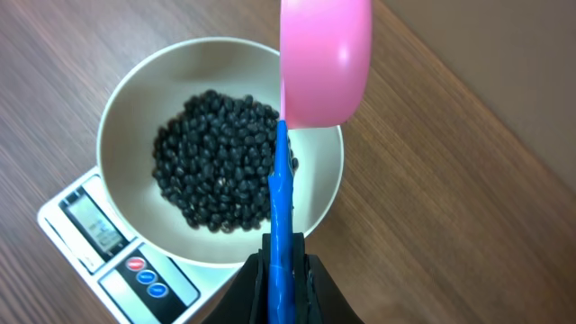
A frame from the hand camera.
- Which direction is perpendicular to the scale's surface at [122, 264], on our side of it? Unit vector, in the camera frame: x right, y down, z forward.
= (0.11, -0.21, -0.97)
